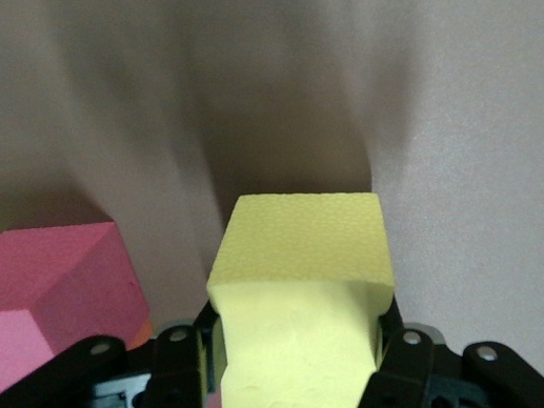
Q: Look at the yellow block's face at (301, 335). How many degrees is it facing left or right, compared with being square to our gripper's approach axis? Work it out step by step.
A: Normal (right, down, forward): (-0.14, 0.42, -0.90)
Fingers: (0.14, -0.19, 0.97)
Result: 1 deg left.
